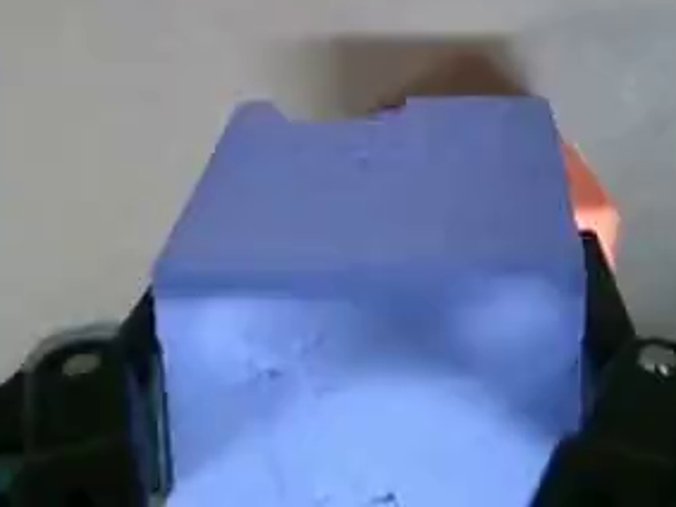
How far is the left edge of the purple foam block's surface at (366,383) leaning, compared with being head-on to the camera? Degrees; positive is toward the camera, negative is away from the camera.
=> -2
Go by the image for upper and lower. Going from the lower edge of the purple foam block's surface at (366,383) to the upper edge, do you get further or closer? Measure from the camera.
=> Closer
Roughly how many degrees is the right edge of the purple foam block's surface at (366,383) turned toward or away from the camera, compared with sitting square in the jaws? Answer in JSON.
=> {"direction": "away", "degrees": 3}
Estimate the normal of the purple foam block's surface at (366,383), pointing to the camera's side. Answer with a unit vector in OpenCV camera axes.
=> (-0.06, 0.42, -0.90)
